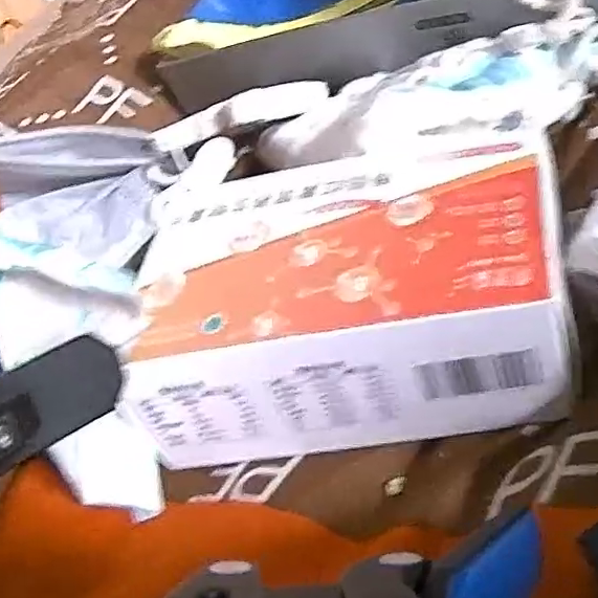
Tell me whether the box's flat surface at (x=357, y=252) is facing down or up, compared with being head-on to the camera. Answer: up
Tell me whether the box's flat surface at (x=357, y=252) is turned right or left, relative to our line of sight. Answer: left
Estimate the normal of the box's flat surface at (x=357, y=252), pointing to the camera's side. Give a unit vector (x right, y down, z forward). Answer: (-0.34, -0.69, -0.64)
